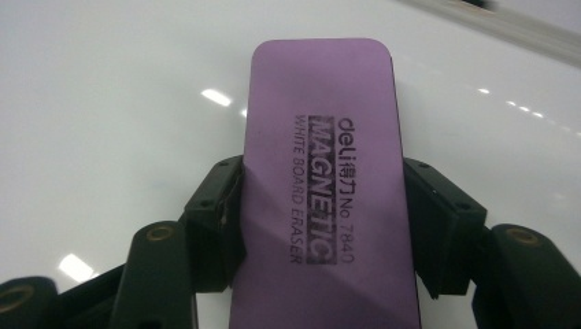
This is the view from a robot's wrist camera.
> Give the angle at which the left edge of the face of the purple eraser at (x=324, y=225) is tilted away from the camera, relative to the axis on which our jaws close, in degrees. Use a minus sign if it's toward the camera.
5
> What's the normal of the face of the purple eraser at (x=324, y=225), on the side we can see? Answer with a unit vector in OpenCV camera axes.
[-0.08, -0.27, -0.96]
